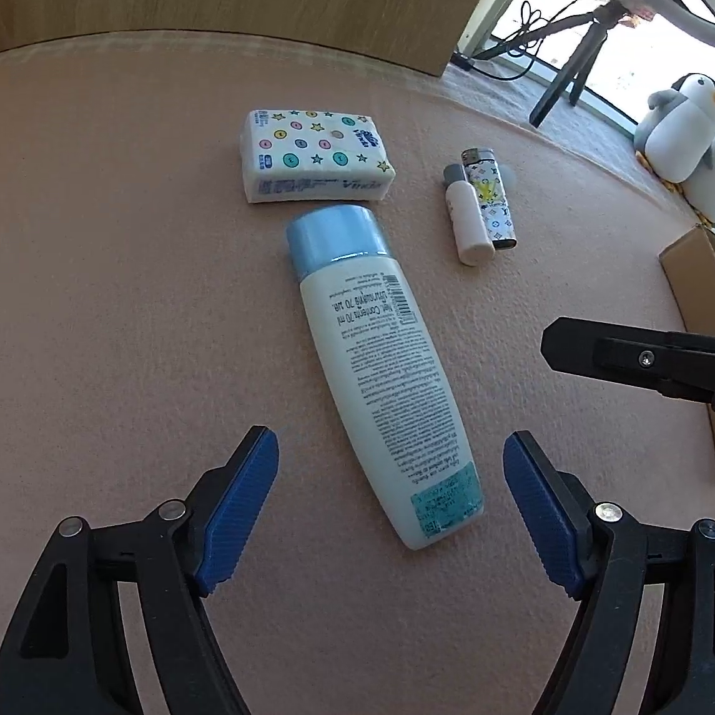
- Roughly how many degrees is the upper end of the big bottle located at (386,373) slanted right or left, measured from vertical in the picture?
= left by 20°
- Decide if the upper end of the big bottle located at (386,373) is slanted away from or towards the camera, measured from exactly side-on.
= away from the camera
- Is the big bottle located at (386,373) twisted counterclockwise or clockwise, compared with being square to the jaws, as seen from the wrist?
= counterclockwise
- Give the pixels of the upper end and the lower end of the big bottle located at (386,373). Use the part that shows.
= (327,205) and (448,539)
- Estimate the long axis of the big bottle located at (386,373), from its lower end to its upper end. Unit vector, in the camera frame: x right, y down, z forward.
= (-0.32, -0.93, 0.18)
